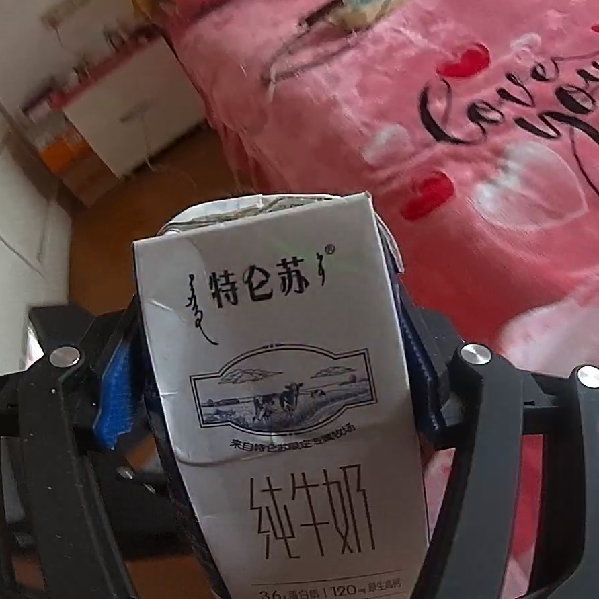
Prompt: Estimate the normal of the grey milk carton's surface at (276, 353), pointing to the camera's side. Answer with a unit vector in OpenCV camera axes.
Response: (-0.03, -0.03, -1.00)

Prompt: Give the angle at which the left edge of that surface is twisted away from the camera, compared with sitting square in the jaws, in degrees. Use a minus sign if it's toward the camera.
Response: 5

